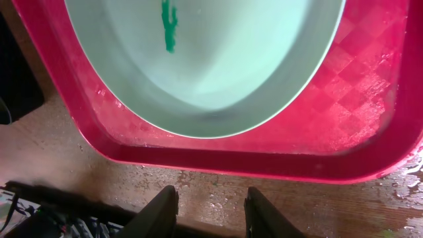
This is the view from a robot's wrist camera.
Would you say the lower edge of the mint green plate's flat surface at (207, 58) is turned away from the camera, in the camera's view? Yes.
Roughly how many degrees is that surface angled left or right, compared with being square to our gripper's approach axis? Left by 22°.
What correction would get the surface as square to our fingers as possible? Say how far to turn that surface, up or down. Turn it up by 3°.
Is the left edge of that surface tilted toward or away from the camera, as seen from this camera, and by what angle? Away from the camera by 24°.
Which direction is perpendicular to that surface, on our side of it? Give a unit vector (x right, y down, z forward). (-0.38, 0.43, -0.82)
